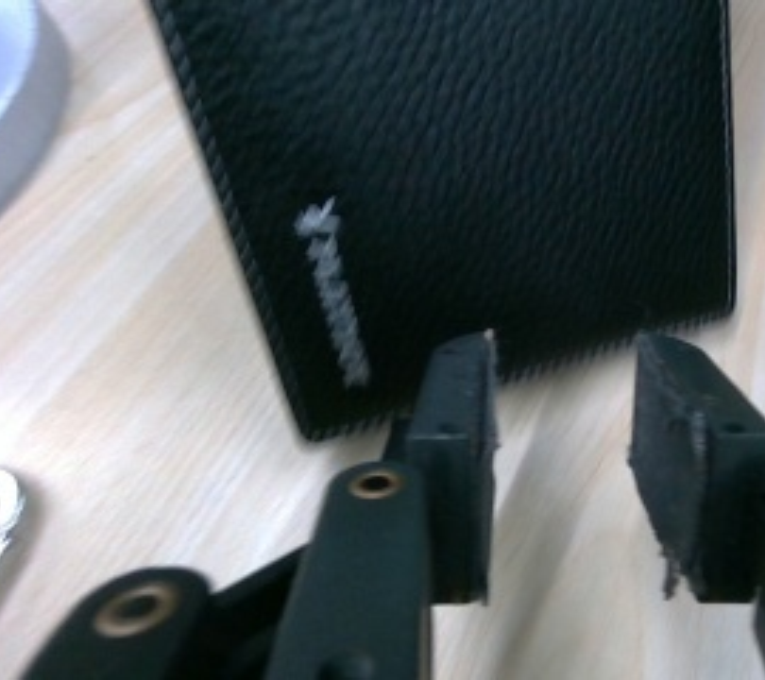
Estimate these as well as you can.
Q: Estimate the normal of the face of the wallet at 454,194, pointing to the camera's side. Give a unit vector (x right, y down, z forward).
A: x=0.07, y=0.29, z=-0.95
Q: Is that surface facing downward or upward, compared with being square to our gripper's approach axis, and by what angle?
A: 0 degrees.
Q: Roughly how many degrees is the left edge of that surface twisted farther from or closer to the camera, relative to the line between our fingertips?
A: 16 degrees closer.
